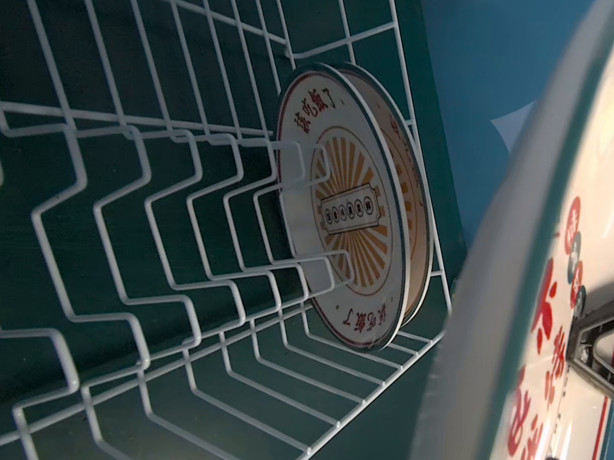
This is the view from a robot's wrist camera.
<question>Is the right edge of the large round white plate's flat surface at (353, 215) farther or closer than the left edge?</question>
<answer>Closer</answer>
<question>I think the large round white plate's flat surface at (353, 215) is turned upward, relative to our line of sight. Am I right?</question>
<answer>No</answer>
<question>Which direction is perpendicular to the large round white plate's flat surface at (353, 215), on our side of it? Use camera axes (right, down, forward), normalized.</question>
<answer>(-0.91, 0.21, -0.36)</answer>
